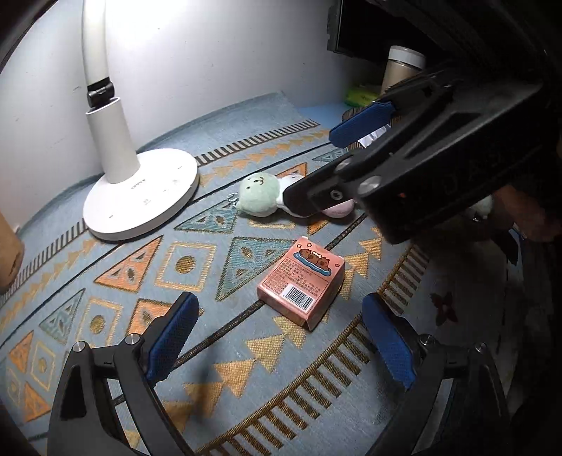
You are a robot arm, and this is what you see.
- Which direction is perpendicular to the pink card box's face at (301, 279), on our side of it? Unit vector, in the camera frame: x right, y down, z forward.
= (0.06, -0.66, -0.75)
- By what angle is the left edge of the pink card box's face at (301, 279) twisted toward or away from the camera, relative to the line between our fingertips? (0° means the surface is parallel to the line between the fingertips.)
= toward the camera by 2°
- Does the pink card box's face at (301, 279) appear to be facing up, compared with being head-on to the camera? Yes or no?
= yes
